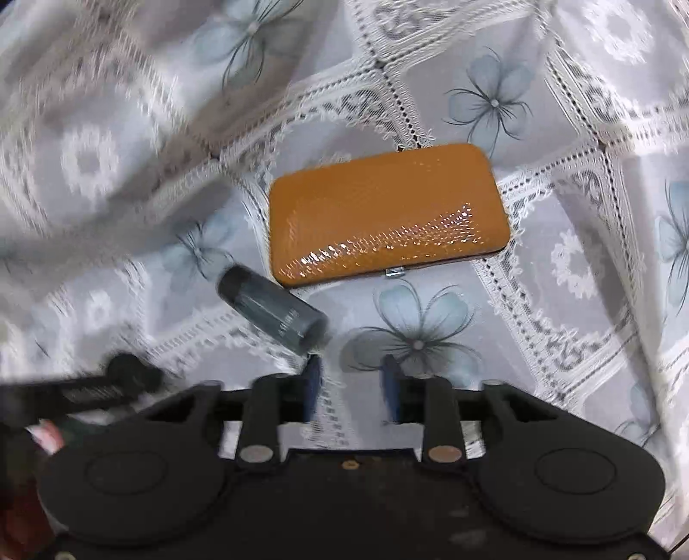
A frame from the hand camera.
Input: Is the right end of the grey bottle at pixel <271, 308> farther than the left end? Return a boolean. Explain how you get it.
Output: Ends: right <319, 343>; left <223, 273>
Axis, left to right (right, down, forward): x=0.81, y=0.47, z=-0.35
Result: false
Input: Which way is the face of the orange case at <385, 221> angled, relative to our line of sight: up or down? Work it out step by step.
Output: Normal (right, down, forward): x=-0.21, y=-0.19, z=-0.96
Result: up
